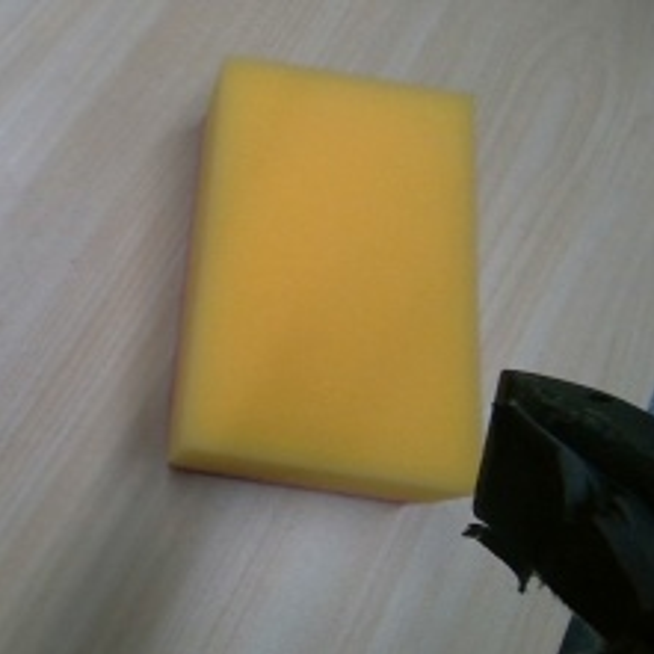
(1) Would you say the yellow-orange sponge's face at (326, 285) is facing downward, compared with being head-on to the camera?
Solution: nope
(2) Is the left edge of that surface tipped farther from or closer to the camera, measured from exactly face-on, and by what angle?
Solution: 22° closer
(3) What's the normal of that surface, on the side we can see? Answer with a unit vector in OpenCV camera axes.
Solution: (0.36, -0.32, -0.88)
